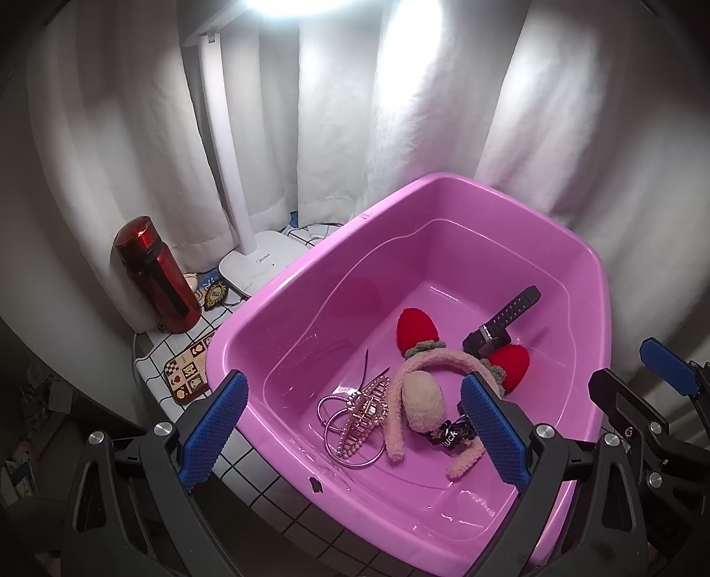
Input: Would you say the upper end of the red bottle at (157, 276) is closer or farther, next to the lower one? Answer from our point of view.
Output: closer
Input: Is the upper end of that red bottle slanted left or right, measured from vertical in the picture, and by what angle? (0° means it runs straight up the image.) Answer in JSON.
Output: {"direction": "left", "degrees": 31}
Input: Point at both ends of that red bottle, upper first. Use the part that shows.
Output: (128, 223) and (192, 327)
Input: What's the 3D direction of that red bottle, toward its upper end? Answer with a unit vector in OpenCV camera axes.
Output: (-0.07, -0.71, -0.70)
